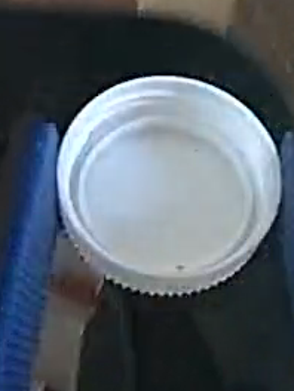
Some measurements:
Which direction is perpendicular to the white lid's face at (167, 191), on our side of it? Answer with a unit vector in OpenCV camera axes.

[0.03, -0.30, -0.95]

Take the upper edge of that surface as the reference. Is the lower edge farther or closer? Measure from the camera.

Closer.

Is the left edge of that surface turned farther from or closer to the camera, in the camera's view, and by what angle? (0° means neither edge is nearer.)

3 deg closer.

